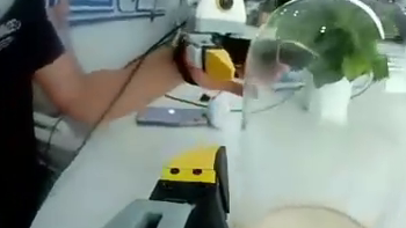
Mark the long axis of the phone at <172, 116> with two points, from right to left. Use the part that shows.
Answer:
<208, 116> and <136, 114>
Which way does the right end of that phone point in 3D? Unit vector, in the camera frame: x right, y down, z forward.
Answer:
x=0.98, y=-0.03, z=0.18
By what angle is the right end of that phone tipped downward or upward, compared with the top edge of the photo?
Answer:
Downward by 2 degrees.
